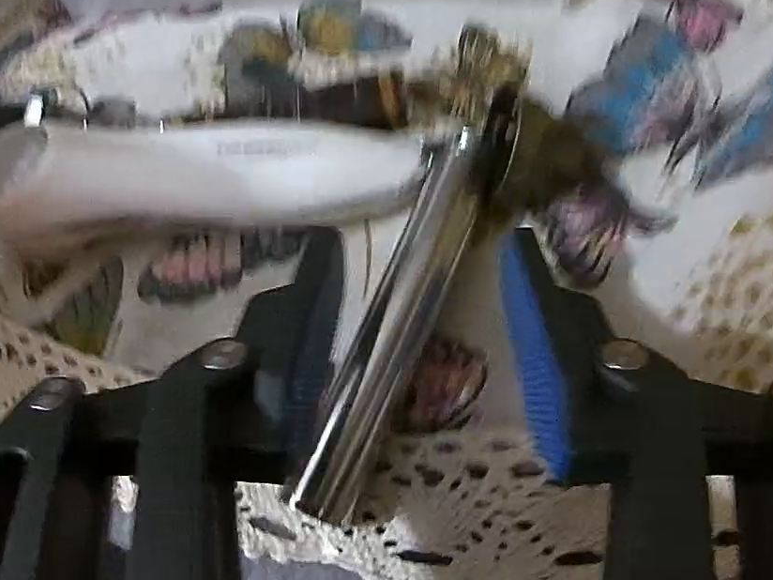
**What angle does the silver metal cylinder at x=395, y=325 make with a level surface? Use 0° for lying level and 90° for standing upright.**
4 degrees

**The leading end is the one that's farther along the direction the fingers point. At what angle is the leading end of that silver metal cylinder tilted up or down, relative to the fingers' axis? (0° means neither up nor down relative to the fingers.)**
28 degrees up

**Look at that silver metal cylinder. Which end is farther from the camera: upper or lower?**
the upper end

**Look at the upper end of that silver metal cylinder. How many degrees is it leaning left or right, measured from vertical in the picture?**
23 degrees right

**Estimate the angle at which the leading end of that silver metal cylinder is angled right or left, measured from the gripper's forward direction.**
22 degrees right

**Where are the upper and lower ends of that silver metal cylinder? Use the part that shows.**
x=475, y=130 and x=310, y=515

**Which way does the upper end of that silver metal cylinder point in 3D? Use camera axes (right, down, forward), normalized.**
x=0.37, y=-0.82, z=0.44

